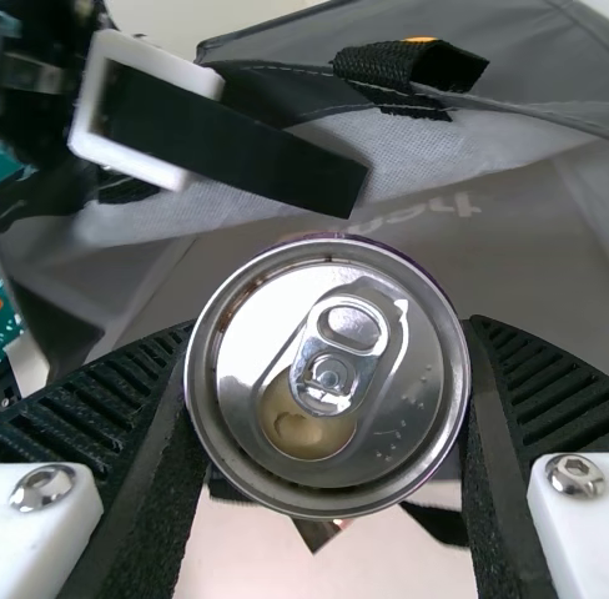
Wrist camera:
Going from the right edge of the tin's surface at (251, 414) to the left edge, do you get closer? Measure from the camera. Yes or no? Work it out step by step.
Normal (right, down, forward): (-0.13, -0.03, -0.99)
Result: No.

